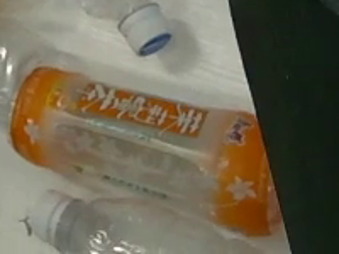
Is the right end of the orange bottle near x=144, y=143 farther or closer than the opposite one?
closer
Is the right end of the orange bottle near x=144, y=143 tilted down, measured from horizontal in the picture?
yes
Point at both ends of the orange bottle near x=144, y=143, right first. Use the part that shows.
x=285, y=190 and x=16, y=100
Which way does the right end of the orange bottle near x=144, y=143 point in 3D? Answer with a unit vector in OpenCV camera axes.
[0.89, 0.24, -0.39]
